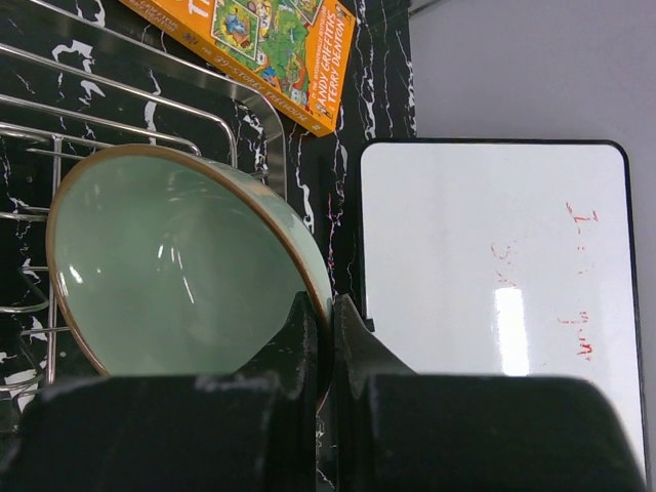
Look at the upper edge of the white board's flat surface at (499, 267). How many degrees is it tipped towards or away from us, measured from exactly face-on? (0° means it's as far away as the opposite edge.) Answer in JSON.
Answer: {"direction": "away", "degrees": 1}
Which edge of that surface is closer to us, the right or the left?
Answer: Left
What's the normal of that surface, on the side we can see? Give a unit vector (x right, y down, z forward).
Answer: x=0.11, y=-0.06, z=-0.99
